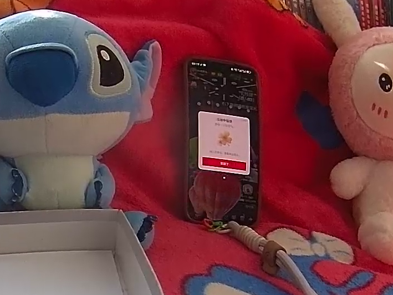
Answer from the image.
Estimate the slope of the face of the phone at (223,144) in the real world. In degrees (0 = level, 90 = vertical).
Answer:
69°
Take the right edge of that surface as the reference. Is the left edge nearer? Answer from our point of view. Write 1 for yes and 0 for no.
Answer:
1
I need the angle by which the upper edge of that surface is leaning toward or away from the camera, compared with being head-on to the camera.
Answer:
9° away
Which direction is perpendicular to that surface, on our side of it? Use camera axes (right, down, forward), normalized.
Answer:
x=0.23, y=-0.14, z=-0.96
